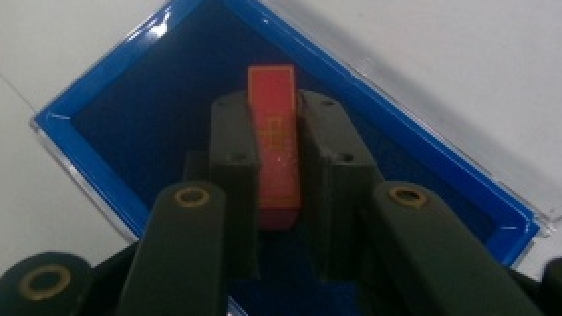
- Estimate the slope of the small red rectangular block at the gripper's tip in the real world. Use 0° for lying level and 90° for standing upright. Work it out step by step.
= Ends: lower (283, 229); upper (270, 65)
Axis, upper to lower (right, down, forward): (0.07, 0.95, -0.30)
Up: (0.03, -0.25, -0.97)
Result: 3°
